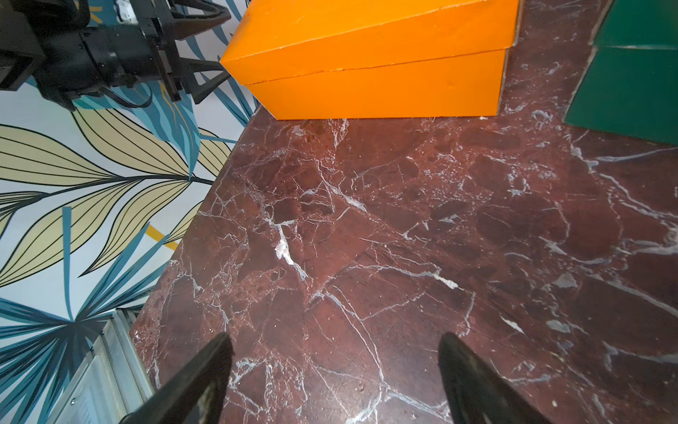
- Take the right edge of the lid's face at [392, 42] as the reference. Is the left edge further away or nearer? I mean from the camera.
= Further away.
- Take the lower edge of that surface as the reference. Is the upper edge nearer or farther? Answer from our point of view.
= Nearer.
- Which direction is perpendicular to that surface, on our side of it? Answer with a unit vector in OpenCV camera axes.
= x=-0.35, y=0.91, z=-0.22
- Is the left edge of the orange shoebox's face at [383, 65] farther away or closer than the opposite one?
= Farther away.
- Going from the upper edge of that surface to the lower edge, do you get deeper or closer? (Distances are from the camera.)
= Deeper.
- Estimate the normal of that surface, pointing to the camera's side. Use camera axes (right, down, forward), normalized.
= x=-0.33, y=0.92, z=-0.19
